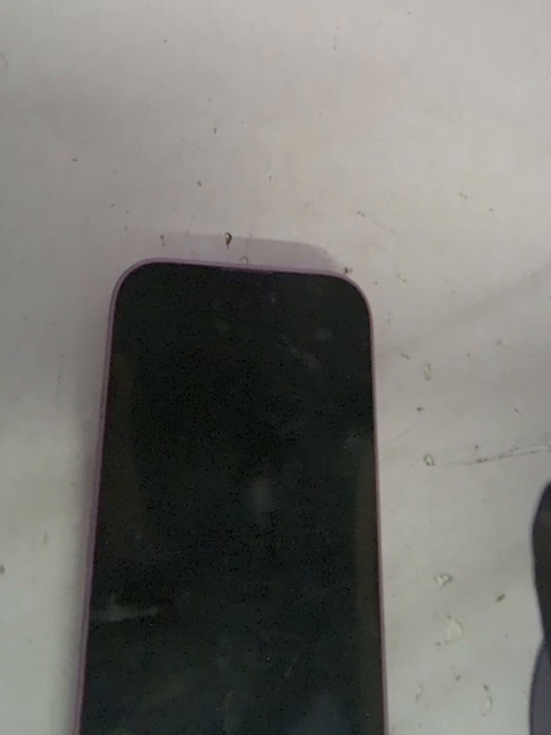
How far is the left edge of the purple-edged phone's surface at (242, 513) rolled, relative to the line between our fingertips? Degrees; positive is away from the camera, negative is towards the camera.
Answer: -11
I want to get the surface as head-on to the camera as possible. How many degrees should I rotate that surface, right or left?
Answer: Turn it 13° left.
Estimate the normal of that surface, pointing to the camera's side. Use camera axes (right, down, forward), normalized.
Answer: x=0.26, y=-0.03, z=-0.96
